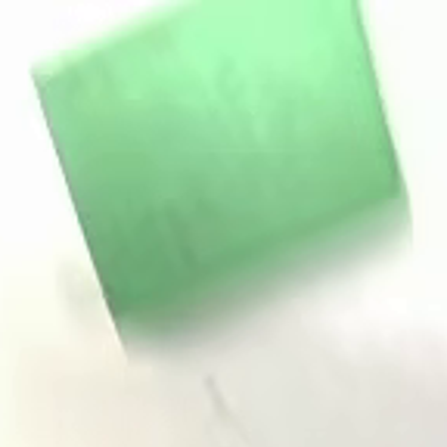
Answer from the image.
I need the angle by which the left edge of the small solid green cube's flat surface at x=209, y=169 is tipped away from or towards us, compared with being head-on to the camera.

towards by 7 deg

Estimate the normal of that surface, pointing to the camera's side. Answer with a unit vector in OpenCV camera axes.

(0.14, 0.02, -0.99)

